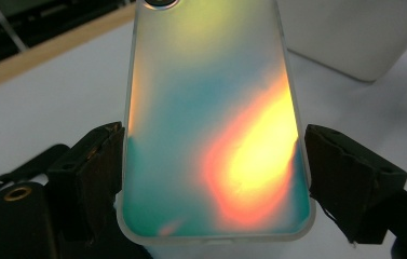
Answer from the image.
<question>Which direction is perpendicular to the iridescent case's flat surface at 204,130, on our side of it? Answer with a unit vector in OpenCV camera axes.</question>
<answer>[0.00, -0.33, -0.95]</answer>
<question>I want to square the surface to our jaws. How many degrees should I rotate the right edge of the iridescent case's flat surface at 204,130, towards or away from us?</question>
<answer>Turn it 3 degrees away from us.</answer>
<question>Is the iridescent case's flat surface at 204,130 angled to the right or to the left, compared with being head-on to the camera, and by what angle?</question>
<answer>0 degrees.</answer>
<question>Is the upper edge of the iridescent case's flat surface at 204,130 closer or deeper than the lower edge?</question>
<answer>Deeper.</answer>
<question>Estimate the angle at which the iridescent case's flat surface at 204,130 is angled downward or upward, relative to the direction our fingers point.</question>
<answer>37 degrees upward.</answer>
